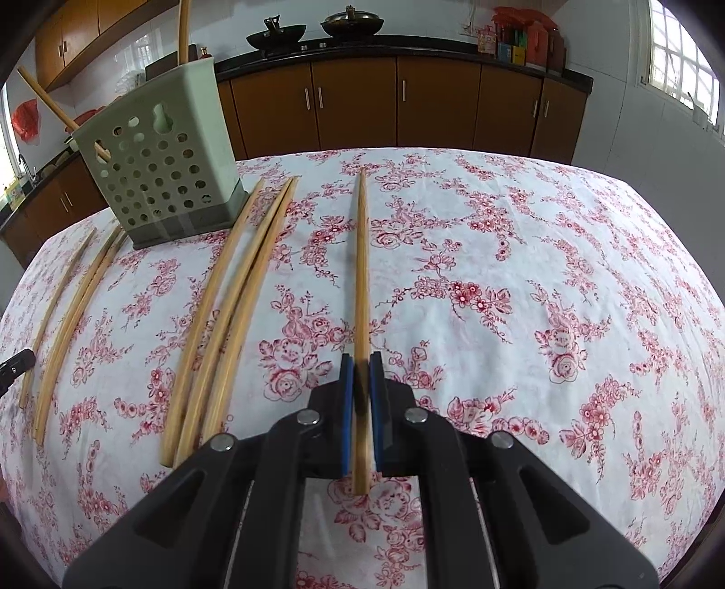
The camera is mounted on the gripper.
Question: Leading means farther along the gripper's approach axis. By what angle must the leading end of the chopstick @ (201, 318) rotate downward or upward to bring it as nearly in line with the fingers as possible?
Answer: turn it 35° down

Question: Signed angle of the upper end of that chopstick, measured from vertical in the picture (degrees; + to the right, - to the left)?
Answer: 19

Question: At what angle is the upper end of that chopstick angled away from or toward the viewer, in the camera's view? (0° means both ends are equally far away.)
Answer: 40° away

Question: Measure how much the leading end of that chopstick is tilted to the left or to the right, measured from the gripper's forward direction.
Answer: 2° left

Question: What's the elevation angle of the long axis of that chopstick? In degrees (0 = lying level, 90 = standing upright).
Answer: 0°

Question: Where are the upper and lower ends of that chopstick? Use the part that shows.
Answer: (264, 179) and (166, 466)

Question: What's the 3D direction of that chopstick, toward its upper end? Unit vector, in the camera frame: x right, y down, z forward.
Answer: x=-0.03, y=-0.77, z=0.64

